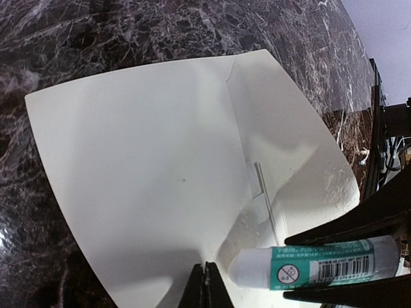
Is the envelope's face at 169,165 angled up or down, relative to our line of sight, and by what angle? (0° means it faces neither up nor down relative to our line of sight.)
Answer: 2° up
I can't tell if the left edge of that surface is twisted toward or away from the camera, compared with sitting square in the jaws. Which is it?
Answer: toward
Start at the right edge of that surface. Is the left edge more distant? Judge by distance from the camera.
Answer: no
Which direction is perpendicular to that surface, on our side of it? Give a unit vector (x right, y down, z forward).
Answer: [0.58, -0.08, -0.81]
